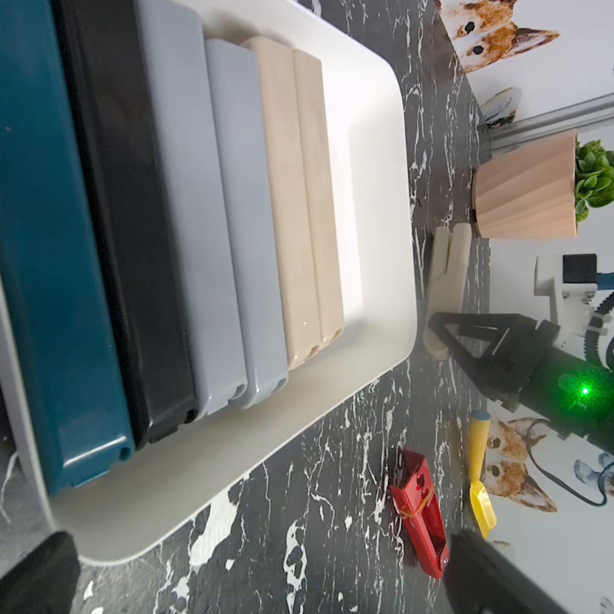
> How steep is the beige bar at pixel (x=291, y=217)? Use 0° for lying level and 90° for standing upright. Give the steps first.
Ends: upper (x=272, y=34); lower (x=306, y=367)
Axis, lower to upper (right, down, forward): [-0.10, -0.98, -0.19]
Up: [0.82, -0.03, -0.57]
Result: 3°
